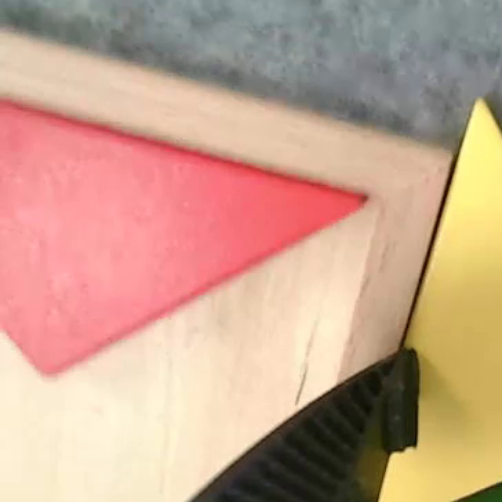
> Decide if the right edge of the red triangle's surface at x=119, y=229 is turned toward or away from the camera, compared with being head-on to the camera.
toward the camera
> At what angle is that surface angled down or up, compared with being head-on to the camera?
down by 19°
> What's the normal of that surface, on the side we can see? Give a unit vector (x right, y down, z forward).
[-0.24, 0.33, -0.91]
